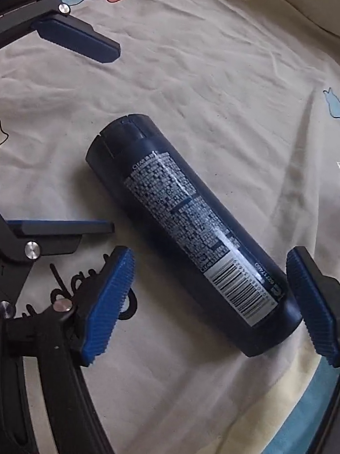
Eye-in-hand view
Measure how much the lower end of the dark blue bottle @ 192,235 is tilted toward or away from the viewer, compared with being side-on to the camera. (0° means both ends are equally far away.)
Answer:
toward the viewer by 8 degrees
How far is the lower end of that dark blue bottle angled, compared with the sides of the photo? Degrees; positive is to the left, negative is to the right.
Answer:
-40
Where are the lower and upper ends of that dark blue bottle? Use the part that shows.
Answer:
284,339 and 107,126
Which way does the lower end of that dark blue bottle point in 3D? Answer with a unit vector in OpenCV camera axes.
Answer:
[0.61, 0.77, -0.18]
